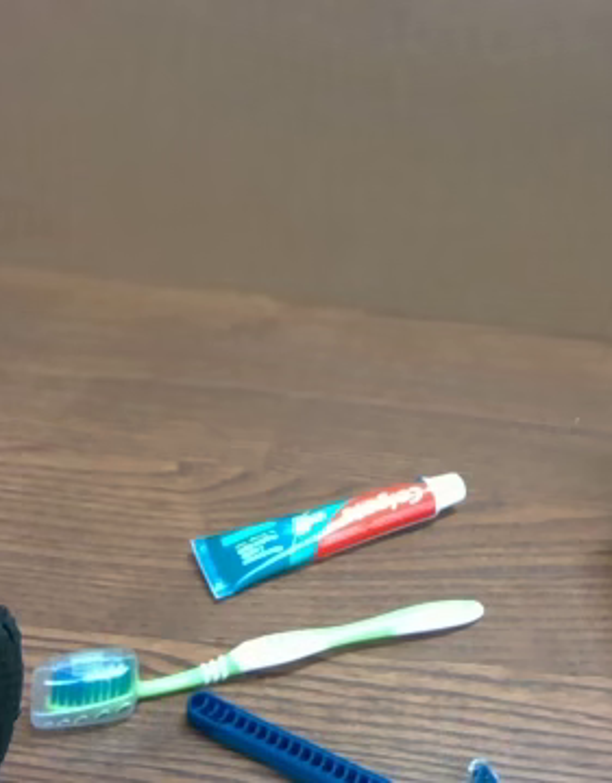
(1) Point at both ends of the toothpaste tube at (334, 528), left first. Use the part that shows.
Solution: (199, 572) and (464, 486)
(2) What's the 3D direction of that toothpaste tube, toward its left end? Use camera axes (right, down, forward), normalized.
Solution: (-0.91, 0.20, -0.37)
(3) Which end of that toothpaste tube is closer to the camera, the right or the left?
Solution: left
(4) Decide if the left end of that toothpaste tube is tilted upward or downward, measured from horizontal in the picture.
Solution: down
